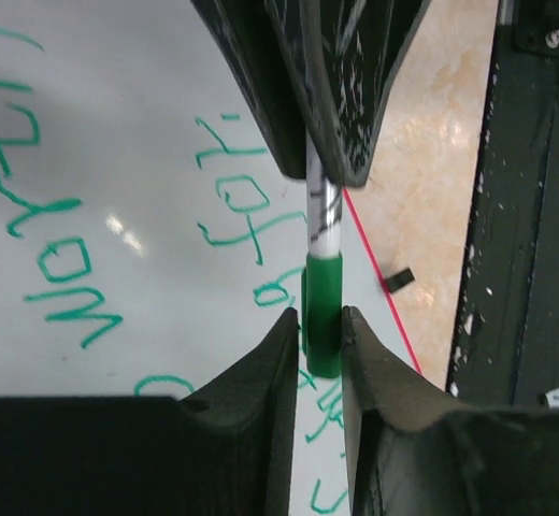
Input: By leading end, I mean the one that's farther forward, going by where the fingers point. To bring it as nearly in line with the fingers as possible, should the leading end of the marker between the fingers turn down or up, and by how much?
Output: Turn it 57 deg down
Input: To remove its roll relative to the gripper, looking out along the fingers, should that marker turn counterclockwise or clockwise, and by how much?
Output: Turn it 1 deg clockwise
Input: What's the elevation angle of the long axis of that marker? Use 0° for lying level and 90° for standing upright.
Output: 14 deg
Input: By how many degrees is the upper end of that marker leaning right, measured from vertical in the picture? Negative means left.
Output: -1
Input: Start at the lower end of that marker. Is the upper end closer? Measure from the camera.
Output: Yes
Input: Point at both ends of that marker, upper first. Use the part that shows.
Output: (320, 133) and (323, 377)
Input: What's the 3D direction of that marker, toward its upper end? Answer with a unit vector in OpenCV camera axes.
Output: x=-0.04, y=-0.96, z=-0.28
